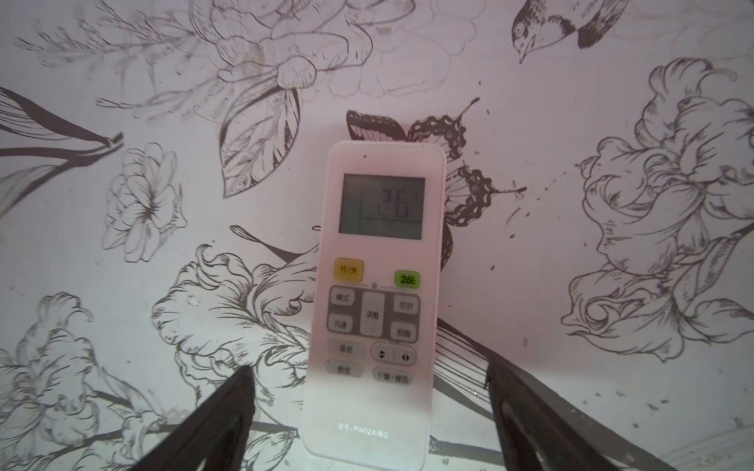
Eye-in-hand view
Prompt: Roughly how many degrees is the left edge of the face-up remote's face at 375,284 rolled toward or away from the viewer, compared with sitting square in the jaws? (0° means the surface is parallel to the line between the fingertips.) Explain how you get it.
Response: Normal (right, down, forward): x=-0.12, y=-0.07, z=-0.99
Line between the fingertips: x=1.00, y=0.00, z=0.03
Result: 9° away

